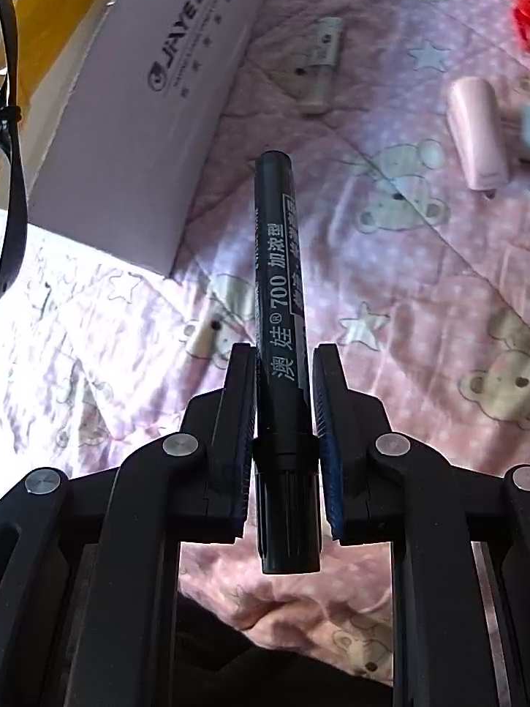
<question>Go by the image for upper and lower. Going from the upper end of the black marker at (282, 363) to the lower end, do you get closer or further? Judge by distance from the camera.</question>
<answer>Closer.</answer>
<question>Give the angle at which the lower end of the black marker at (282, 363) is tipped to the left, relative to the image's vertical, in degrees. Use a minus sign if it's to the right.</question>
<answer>-3</answer>
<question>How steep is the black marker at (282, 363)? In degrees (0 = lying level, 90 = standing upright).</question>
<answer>16 deg.</answer>
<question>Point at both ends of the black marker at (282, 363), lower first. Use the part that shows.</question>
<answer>(293, 573) and (272, 150)</answer>
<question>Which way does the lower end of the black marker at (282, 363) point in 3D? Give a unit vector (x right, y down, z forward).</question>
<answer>(0.03, 0.93, -0.37)</answer>
